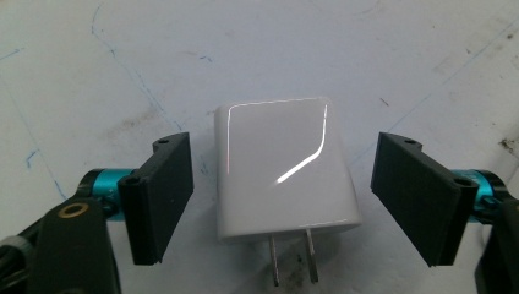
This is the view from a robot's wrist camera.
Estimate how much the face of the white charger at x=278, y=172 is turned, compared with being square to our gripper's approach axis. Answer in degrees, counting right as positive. -1
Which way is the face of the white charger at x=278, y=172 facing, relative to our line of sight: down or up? up
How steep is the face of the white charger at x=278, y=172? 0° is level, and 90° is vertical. 1 degree
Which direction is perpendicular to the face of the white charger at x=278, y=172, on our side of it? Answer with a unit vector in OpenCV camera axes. x=-0.01, y=-0.41, z=-0.91
